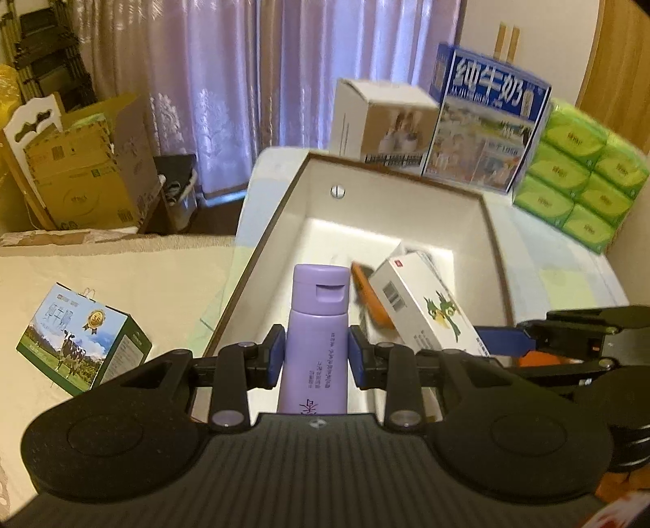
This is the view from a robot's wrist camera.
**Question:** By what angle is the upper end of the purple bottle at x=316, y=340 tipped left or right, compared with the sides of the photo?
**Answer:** Right by 4 degrees

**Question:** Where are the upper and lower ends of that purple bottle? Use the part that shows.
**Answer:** x=322, y=264 and x=311, y=415

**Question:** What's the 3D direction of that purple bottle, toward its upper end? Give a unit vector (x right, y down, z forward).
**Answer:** [0.06, -0.94, 0.34]

